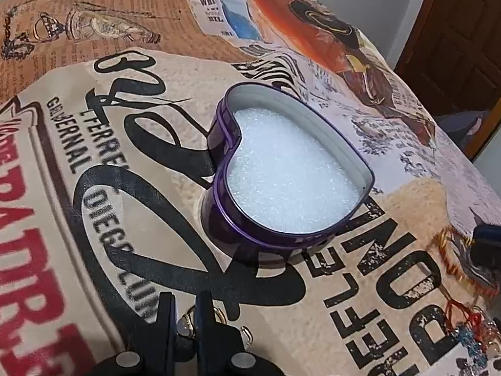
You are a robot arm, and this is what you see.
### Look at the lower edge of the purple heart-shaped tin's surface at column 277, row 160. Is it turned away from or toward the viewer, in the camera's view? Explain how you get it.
Normal (right, down, forward): x=0.36, y=-0.48, z=-0.80
Result: toward

